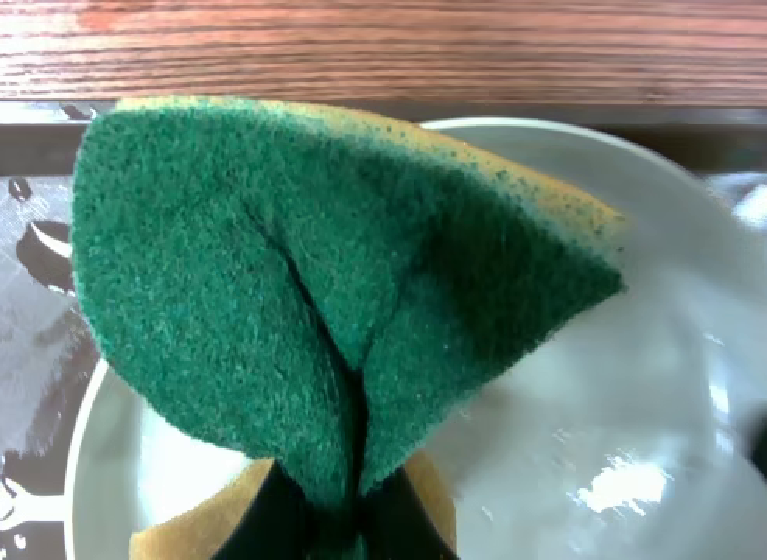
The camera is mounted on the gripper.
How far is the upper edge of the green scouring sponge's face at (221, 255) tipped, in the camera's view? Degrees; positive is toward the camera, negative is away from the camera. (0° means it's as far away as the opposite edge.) 7
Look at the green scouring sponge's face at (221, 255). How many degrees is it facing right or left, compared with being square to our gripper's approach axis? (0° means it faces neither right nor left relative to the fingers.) Left by 8 degrees.
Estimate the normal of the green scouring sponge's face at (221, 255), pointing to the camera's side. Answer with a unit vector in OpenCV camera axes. [-0.04, 0.16, -0.99]
